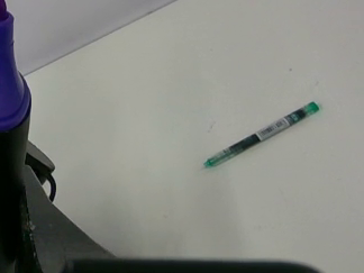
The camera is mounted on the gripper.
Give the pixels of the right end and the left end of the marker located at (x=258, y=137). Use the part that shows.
(x=317, y=105) and (x=204, y=166)
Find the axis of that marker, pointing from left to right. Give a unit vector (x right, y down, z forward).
(0.85, -0.52, -0.01)
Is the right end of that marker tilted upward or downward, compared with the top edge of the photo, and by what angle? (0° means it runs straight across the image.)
28° up
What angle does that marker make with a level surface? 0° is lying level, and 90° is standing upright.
1°
